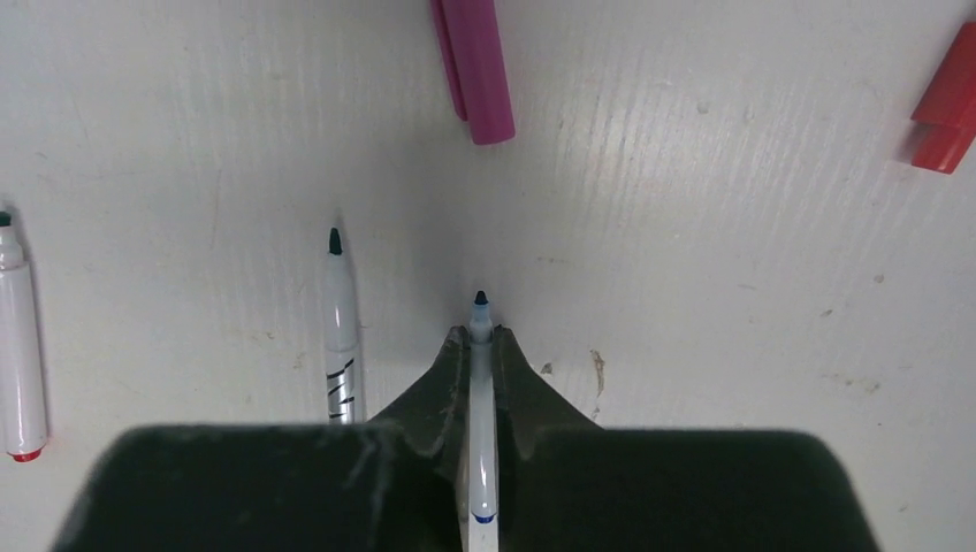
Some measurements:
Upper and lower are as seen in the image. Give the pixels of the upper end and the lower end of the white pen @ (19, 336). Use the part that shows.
(10, 212) and (27, 461)
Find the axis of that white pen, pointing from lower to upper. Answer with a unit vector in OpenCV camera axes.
(0.27, -0.90, -0.34)
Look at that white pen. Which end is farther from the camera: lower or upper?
lower
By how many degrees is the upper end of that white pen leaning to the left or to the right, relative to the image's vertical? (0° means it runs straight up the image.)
4 deg left
